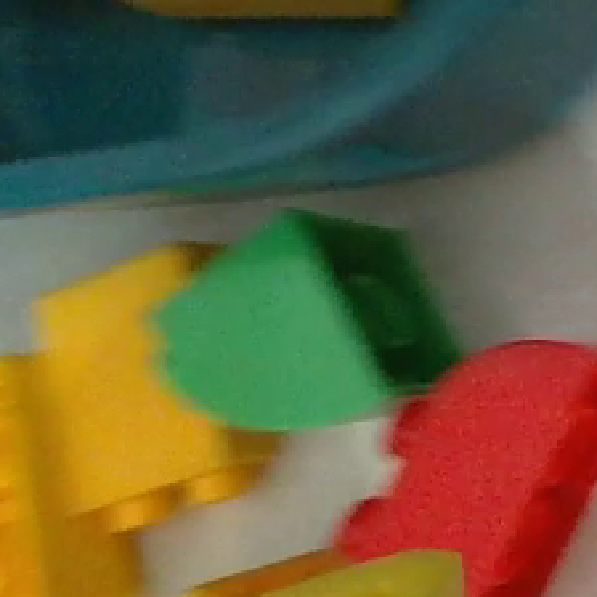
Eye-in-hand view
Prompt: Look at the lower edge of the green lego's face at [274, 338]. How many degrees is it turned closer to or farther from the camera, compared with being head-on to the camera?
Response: closer by 1 degree

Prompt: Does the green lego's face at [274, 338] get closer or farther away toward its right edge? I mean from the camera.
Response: closer

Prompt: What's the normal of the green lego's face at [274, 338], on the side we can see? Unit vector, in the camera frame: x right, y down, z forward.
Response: (-0.56, -0.05, -0.83)

